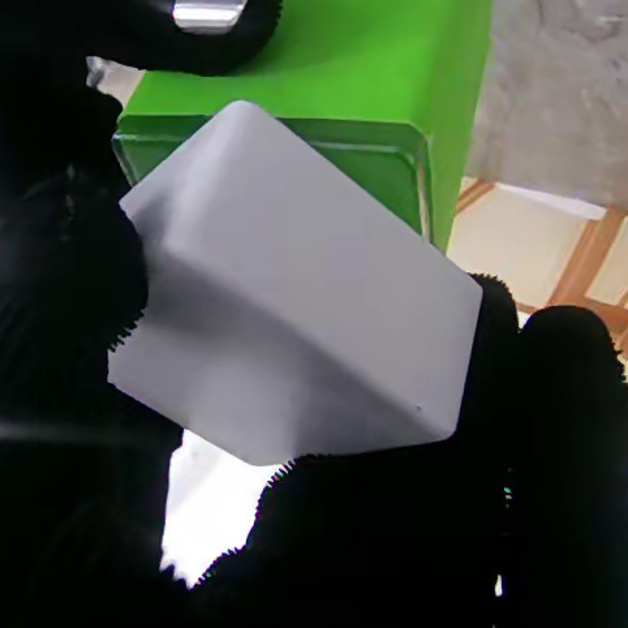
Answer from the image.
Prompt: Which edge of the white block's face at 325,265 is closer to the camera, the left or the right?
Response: The left edge.

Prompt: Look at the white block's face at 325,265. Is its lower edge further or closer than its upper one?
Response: Closer.

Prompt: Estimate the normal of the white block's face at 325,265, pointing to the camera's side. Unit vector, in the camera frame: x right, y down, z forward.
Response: x=0.55, y=-0.23, z=-0.80

